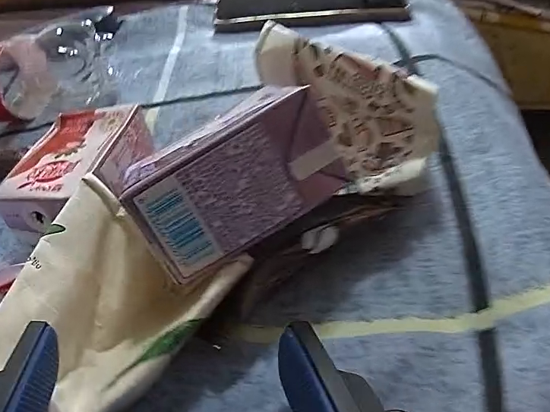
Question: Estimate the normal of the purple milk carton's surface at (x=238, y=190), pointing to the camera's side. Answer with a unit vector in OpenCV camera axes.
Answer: x=0.26, y=0.19, z=-0.95

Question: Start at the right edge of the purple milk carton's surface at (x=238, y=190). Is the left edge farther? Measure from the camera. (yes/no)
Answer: No

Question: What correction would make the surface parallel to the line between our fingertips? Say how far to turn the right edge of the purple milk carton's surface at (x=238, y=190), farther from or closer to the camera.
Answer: Turn it 2 deg closer to the camera

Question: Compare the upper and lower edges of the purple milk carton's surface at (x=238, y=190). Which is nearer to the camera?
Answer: The upper edge

